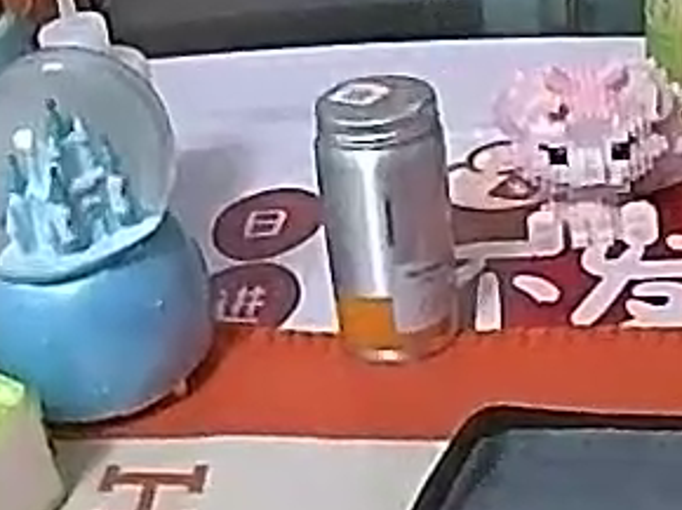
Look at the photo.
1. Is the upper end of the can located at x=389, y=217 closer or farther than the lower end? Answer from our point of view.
Closer
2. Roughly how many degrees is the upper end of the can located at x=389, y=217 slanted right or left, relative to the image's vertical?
8° left
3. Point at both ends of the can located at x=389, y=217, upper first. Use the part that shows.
x=370, y=75 and x=409, y=359
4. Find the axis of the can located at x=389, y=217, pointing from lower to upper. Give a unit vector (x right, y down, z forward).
(-0.15, -0.90, -0.42)
